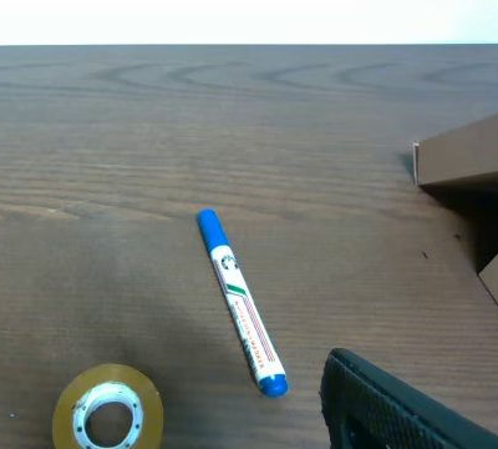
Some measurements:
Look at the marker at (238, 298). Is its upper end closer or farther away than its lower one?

Farther away

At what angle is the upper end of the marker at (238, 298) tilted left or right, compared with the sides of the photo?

Left by 22 deg

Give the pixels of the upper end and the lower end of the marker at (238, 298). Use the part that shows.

(203, 210) and (277, 396)

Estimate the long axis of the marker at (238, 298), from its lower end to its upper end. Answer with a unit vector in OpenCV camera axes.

x=-0.34, y=-0.71, z=0.62

